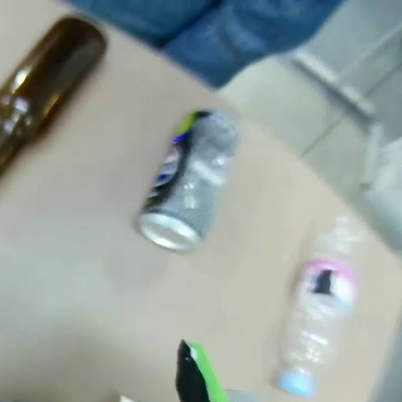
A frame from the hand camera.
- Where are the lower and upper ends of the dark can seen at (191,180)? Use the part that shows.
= (165,248) and (215,111)
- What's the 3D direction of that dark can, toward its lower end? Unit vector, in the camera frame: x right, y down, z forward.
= (-0.32, 0.87, -0.38)
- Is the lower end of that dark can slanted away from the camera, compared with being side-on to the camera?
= Nope
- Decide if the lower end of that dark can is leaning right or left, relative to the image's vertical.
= Left
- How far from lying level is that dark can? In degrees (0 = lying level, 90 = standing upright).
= 1 degree
